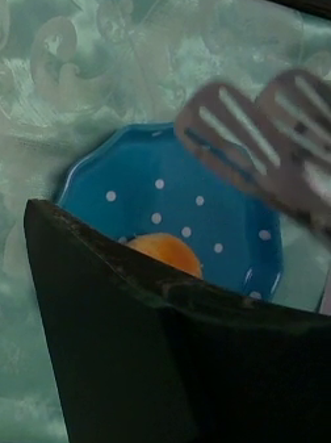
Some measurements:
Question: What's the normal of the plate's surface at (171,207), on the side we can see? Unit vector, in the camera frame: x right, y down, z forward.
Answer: x=0.57, y=0.11, z=-0.81

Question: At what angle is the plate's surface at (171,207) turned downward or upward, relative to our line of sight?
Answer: 6 deg down.

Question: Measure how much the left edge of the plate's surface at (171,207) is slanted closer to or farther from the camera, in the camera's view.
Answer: 35 deg closer.

